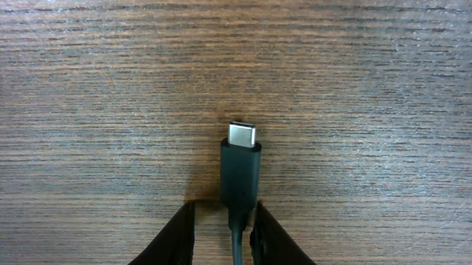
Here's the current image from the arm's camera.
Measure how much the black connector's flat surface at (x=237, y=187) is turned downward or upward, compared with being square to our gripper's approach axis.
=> 3 deg downward.
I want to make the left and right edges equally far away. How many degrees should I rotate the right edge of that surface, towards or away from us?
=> Turn it 10 deg away from us.
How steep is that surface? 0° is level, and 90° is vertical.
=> 9 deg.
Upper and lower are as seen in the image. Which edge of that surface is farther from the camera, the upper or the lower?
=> The lower edge.
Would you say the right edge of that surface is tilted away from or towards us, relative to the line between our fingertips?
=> Towards us.
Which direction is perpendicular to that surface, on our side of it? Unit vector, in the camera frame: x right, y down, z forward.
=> (-0.13, 0.48, -0.87)
